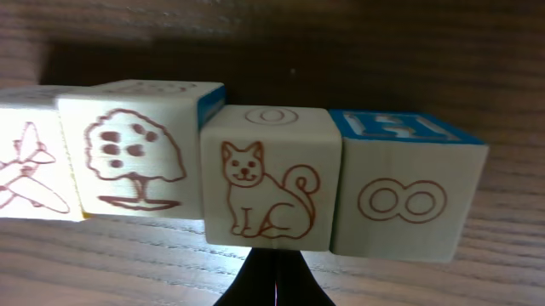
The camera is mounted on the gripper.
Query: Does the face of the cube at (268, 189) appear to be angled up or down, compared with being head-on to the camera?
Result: Down
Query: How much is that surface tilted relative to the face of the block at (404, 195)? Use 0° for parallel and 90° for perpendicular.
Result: 1°
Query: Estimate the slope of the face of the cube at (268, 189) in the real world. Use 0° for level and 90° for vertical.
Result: 1°
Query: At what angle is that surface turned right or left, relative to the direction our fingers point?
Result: Left by 2°
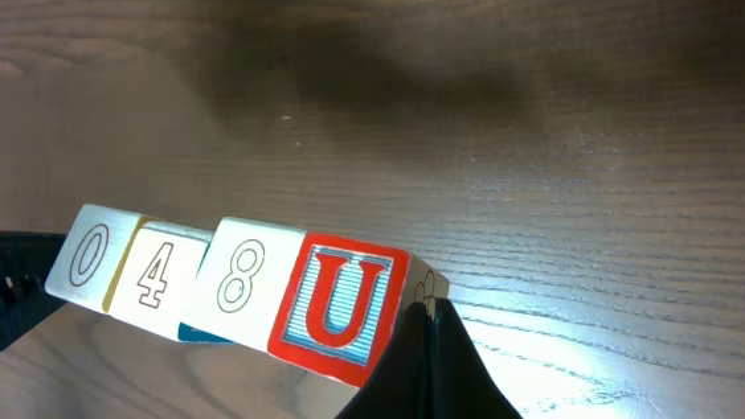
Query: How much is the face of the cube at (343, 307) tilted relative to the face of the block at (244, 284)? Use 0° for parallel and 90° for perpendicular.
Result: 4°
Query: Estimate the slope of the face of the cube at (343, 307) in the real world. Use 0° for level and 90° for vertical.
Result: 24°
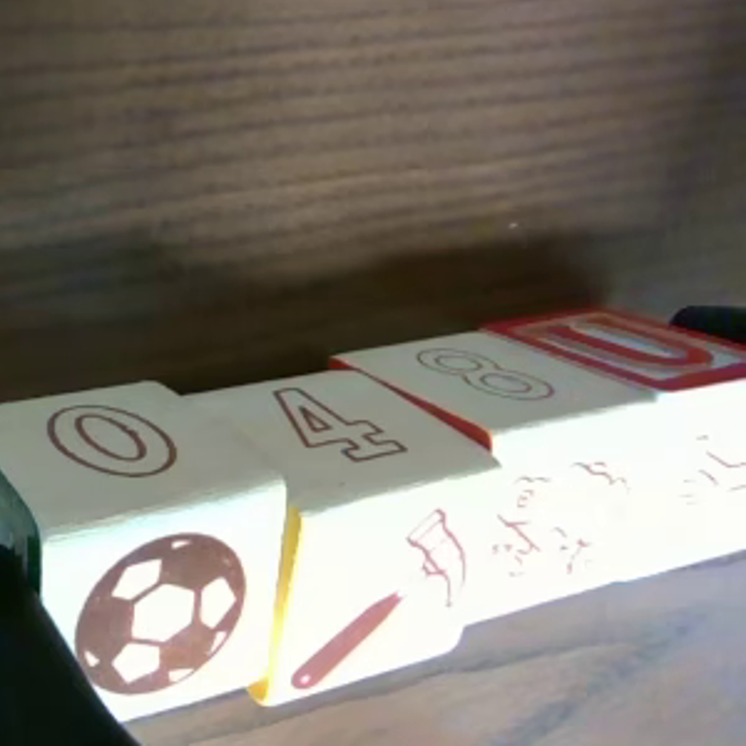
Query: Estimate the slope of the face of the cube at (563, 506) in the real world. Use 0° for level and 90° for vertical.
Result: 3°
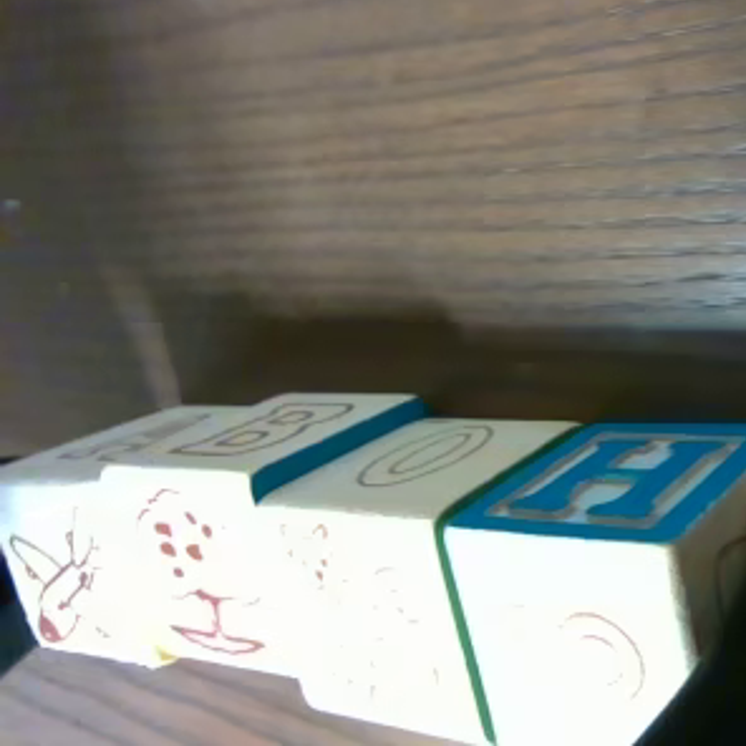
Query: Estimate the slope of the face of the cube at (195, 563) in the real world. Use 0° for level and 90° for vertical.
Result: 1°
